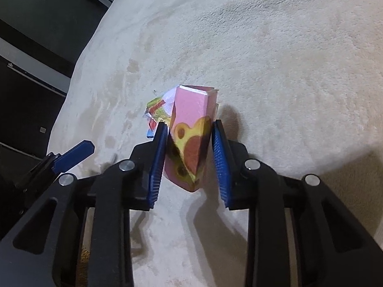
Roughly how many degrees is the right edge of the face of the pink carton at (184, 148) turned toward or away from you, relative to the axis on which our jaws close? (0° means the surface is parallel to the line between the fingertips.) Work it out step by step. Normal (right, down, forward): (-0.56, 0.29, -0.78)
Line between the fingertips: (1.00, 0.00, 0.02)
Result: 35 degrees toward
